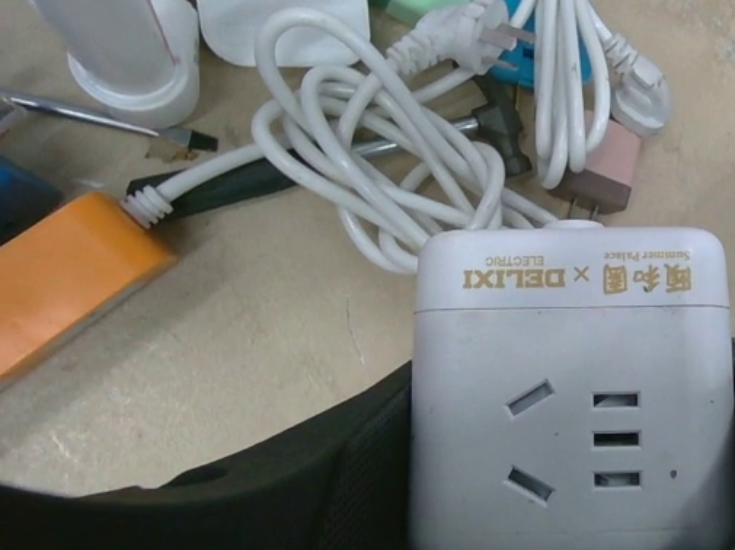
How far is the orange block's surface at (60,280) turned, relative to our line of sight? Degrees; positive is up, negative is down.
-2
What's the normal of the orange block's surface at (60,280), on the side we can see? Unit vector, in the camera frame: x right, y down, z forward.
x=0.19, y=0.04, z=-0.98
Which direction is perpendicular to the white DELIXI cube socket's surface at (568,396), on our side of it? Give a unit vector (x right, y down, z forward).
x=-0.34, y=-0.15, z=-0.93
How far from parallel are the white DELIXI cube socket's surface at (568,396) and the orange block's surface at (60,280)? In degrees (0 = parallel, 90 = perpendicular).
33°
